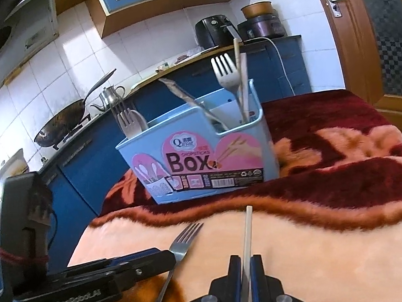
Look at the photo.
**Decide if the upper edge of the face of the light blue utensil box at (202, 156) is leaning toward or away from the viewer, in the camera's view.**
Toward.

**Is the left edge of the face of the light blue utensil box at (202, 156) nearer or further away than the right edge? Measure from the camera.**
Further away.

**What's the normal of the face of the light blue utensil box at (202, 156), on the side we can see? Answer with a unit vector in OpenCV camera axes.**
x=-0.25, y=0.48, z=-0.84

